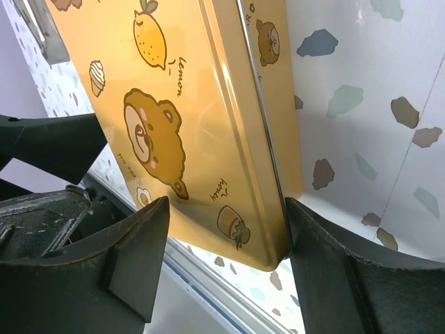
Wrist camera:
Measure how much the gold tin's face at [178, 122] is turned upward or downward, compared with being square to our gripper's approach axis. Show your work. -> Normal (right, down, forward): (-0.64, 0.43, -0.64)
Fingers: (0.01, -0.76, 0.65)
Result: up by 16°
